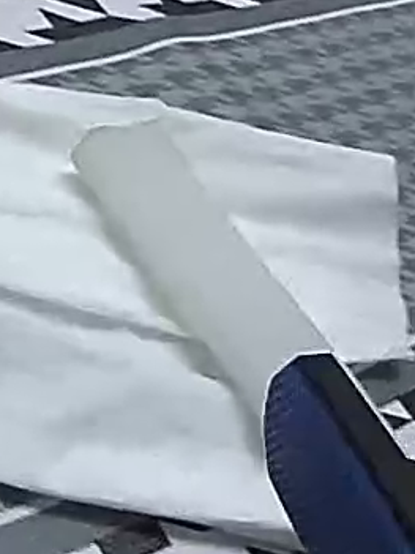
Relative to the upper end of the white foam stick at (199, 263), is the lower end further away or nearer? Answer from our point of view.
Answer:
Nearer.
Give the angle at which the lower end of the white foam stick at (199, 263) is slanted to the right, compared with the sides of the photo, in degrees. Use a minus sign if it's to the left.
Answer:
36
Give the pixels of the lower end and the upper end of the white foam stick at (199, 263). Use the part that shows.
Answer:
(297, 402) and (98, 124)
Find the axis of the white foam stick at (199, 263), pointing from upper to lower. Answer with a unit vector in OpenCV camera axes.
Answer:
[0.55, 0.76, -0.34]
